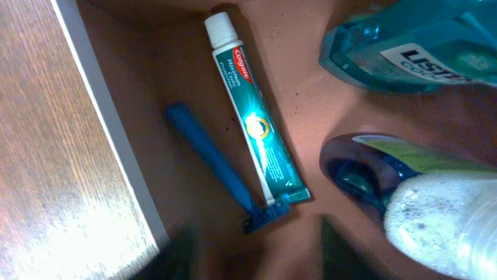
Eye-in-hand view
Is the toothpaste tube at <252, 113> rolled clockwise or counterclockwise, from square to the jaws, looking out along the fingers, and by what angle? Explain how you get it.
Ends: upper <213, 15>; lower <289, 205>
Axis, lower to upper (right, down, forward): x=-0.37, y=-0.89, z=-0.27
Fingers: x=0.00, y=-0.42, z=0.91
Result: counterclockwise by 22 deg
